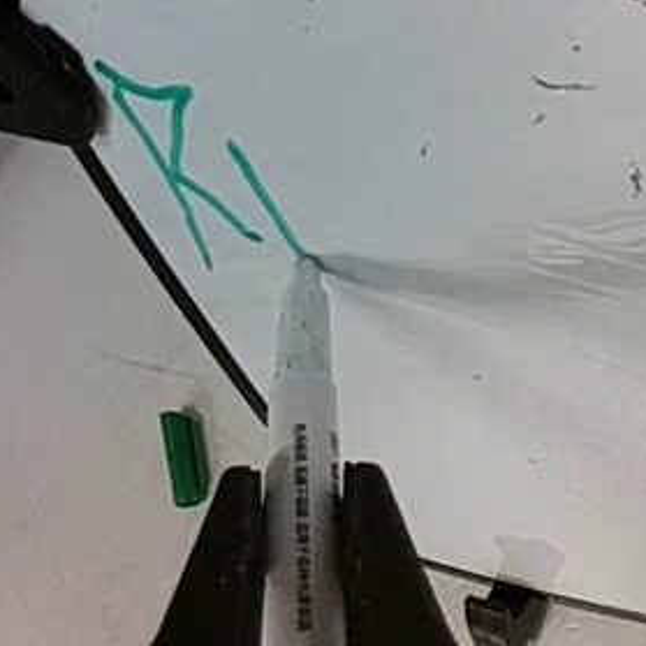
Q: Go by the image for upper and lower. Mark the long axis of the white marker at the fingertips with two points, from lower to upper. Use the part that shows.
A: (303, 645) and (303, 258)
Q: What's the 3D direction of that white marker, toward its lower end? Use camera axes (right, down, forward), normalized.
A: x=0.02, y=0.63, z=-0.78
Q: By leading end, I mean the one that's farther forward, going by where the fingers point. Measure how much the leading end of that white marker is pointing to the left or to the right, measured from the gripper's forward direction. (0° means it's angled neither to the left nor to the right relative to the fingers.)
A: 0 degrees.
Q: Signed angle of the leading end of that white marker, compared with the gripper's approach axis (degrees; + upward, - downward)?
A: -4
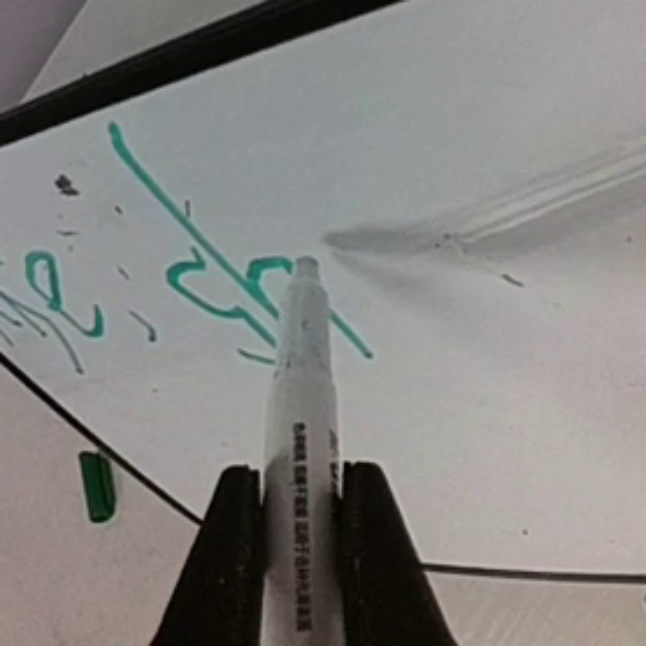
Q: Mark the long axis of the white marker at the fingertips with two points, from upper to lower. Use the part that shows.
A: (306, 259) and (301, 645)
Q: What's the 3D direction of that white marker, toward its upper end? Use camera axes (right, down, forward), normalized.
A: x=-0.01, y=-0.50, z=0.87
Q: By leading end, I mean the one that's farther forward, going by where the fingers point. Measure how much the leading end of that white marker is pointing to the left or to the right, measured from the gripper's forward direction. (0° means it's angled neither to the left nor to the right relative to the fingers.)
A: 0 degrees.
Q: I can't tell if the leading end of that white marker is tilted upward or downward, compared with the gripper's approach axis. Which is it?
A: Down.
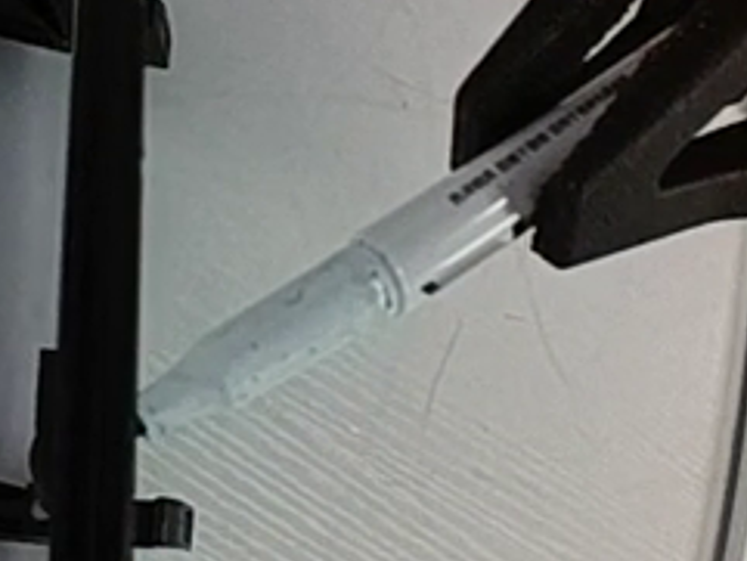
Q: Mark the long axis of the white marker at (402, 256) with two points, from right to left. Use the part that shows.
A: (650, 69) and (146, 432)
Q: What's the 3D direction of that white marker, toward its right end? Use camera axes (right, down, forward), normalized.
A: x=0.78, y=-0.55, z=0.30
